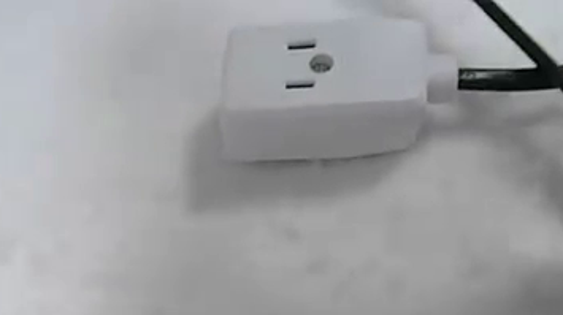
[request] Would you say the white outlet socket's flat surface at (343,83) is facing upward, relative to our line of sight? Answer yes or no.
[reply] yes
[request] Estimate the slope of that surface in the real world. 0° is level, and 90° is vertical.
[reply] 3 deg
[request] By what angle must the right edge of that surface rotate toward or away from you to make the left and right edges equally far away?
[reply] 0 deg
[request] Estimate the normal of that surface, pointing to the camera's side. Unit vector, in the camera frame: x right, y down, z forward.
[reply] [-0.06, -0.56, -0.83]
